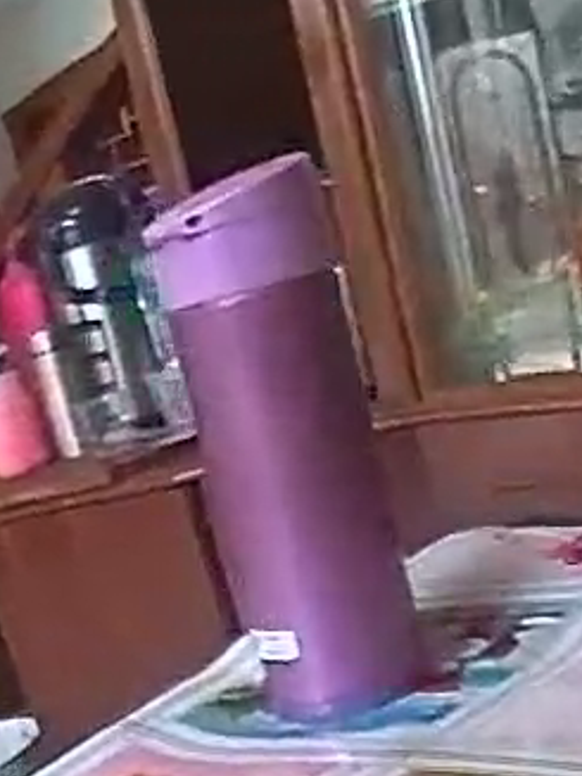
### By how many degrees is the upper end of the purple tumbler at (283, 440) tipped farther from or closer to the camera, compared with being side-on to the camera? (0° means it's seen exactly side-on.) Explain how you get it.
Ends: upper (226, 169); lower (345, 716)
Axis, lower to upper (right, down, forward): [-0.22, -0.97, -0.08]
Result: 7 degrees closer

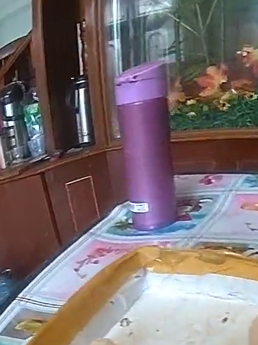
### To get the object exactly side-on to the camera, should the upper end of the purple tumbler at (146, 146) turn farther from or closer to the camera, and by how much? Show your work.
Ends: upper (140, 64); lower (156, 229)
Axis, lower to upper (right, down, forward): [-0.17, -0.97, -0.20]
Result: turn it 8 degrees farther from the camera

